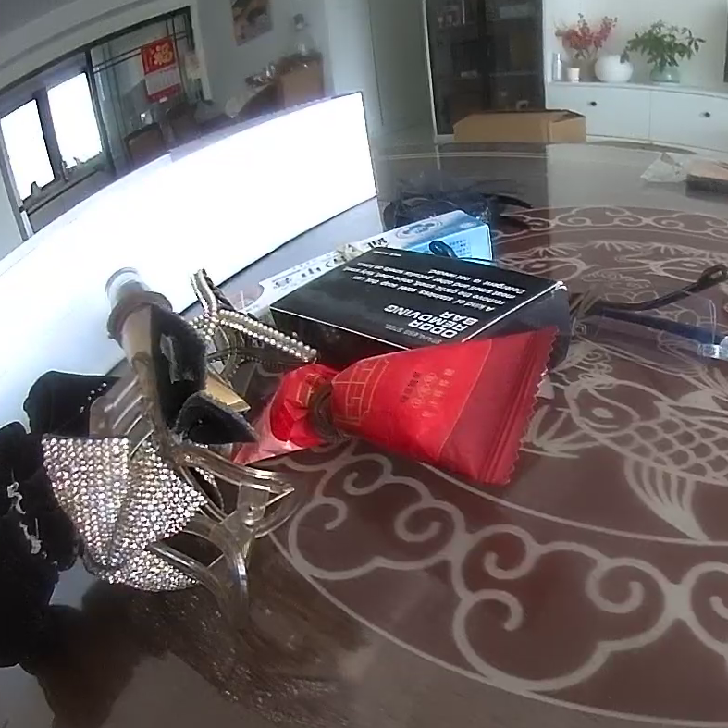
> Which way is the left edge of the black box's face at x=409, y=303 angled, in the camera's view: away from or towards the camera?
Away from the camera
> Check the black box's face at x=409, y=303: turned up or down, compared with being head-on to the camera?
Up
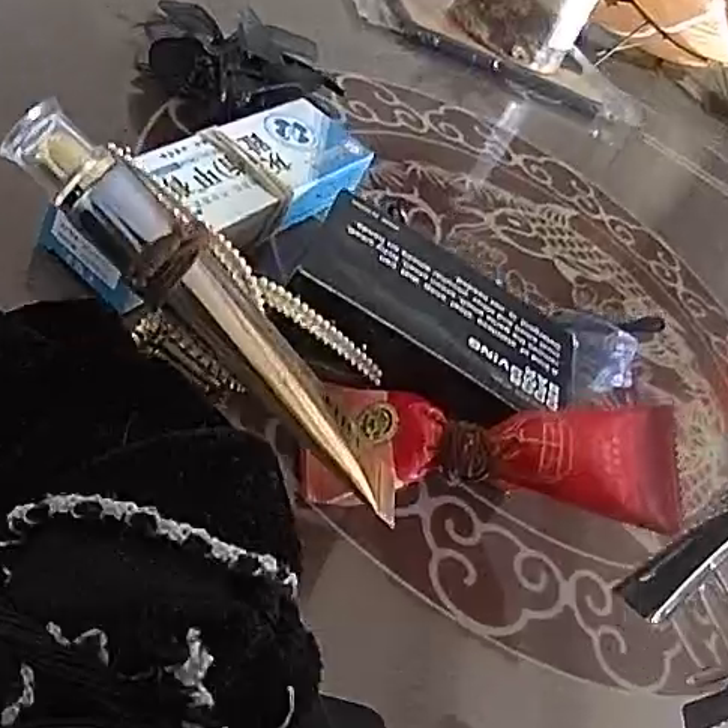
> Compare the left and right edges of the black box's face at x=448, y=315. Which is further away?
The right edge
